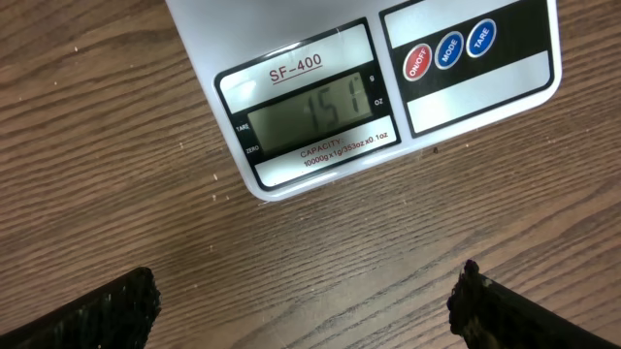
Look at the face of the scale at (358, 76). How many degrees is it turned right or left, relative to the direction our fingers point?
right by 4°
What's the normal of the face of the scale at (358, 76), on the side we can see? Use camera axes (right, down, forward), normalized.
[0.06, 0.28, -0.96]
